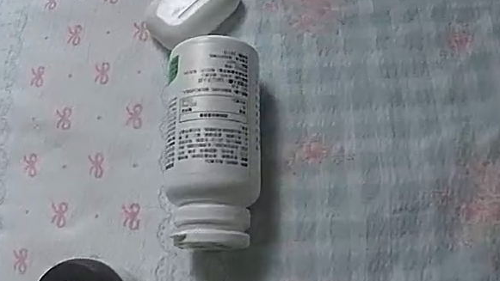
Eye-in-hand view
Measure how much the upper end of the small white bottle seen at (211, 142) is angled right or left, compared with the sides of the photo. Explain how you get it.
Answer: Ends: upper (214, 35); lower (208, 249)
Result: 1° right
